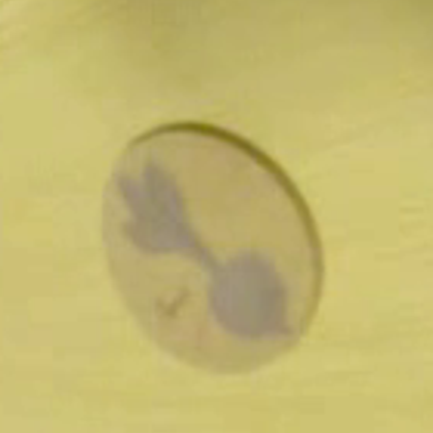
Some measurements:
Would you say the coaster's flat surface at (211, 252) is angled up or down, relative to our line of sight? down
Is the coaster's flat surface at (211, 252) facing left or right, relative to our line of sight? left
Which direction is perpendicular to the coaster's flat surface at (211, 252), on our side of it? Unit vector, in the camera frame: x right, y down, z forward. x=-0.57, y=0.35, z=-0.74
